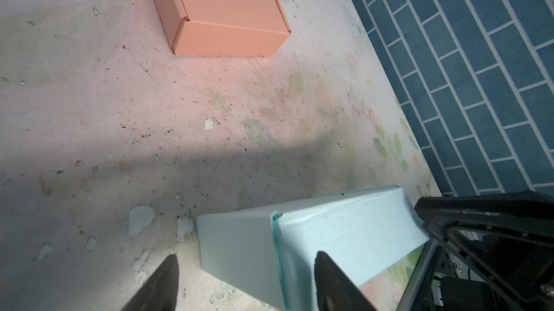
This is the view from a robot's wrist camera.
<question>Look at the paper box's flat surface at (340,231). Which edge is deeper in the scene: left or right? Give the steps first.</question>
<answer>Normal (right, down, forward): (0.62, -0.32, -0.72)
Result: The right edge</answer>
